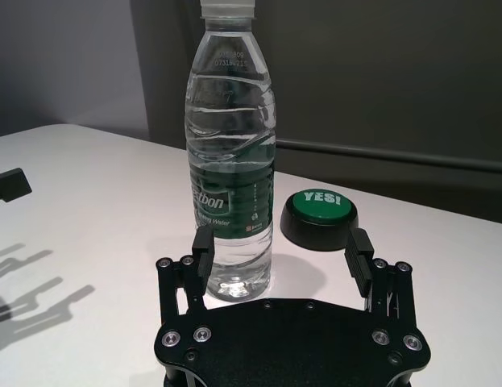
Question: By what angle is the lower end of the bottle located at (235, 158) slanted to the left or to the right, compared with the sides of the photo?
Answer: 3° right

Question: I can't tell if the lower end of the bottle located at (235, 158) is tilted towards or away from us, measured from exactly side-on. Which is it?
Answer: away

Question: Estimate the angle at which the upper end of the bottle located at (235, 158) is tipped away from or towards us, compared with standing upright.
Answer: 3° away

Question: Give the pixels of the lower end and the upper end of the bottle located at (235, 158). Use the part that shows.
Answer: (244, 300) and (226, 0)

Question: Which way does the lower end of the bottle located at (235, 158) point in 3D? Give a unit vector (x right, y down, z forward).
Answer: (0.03, 0.90, 0.44)

